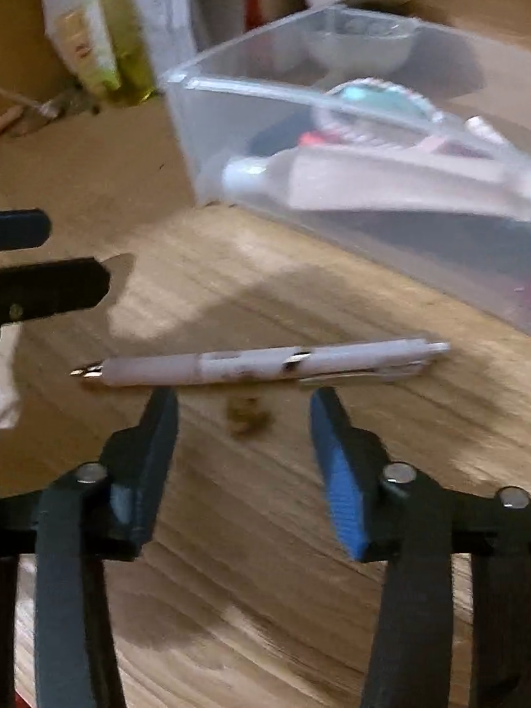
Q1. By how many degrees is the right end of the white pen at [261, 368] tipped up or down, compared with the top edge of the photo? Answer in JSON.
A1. {"direction": "up", "degrees": 3}

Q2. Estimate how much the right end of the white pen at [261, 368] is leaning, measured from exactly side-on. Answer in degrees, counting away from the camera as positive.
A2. -3

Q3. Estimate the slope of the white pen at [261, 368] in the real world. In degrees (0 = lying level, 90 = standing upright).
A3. 2°

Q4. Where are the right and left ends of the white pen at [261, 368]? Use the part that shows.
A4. [450, 353] and [70, 371]

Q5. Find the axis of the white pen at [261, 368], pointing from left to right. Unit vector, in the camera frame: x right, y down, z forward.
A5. [1.00, -0.05, -0.03]

